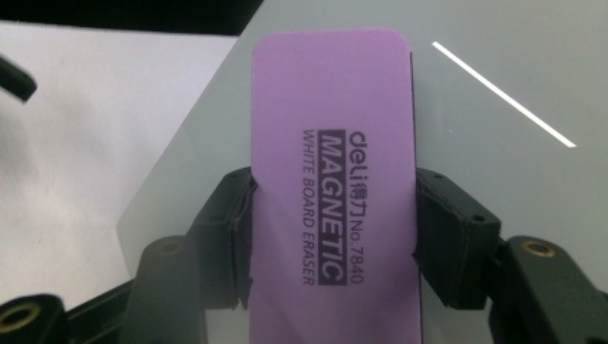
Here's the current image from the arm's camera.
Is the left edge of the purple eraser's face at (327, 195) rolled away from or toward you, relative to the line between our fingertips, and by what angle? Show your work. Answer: Normal (right, down, forward): x=-0.12, y=-0.03, z=-0.99
Line between the fingertips: x=1.00, y=0.01, z=0.01
Result: Away from me by 7 degrees.
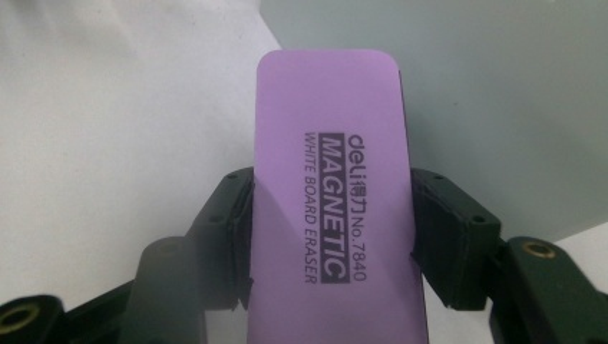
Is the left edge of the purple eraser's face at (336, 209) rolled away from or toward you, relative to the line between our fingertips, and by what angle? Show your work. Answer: Normal (right, down, forward): x=-0.02, y=-0.25, z=-0.97
Line between the fingertips: x=1.00, y=0.01, z=0.01
Result: Away from me by 2 degrees.
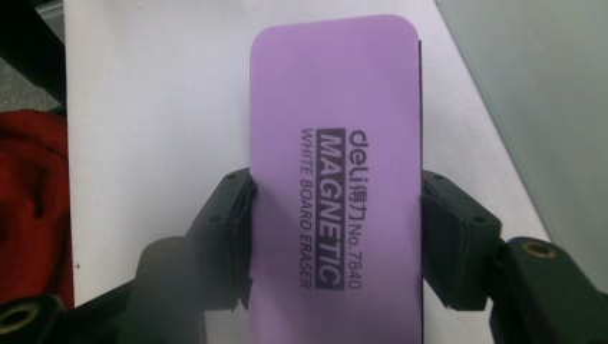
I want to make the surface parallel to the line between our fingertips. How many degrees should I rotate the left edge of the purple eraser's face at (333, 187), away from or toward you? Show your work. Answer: Normal (right, down, forward): x=-0.23, y=-0.06, z=-0.97
Line between the fingertips: x=1.00, y=0.01, z=0.01
Result: Turn it toward me by 14 degrees.
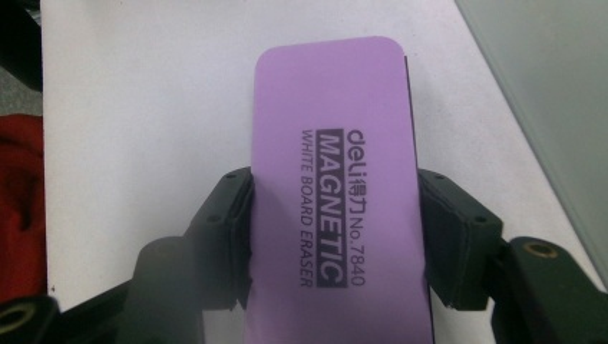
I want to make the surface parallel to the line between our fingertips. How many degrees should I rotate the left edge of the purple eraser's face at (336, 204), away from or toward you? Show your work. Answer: Normal (right, down, forward): x=-0.17, y=-0.25, z=-0.95
Line between the fingertips: x=1.00, y=0.01, z=0.01
Result: Turn it toward me by 11 degrees.
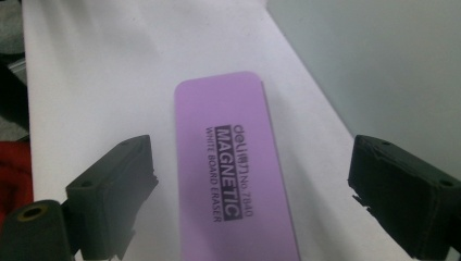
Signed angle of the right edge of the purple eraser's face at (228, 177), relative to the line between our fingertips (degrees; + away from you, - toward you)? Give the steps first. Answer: Normal (right, down, forward): x=-0.08, y=-0.39, z=-0.92
Line between the fingertips: x=1.00, y=0.01, z=0.01
Result: -5
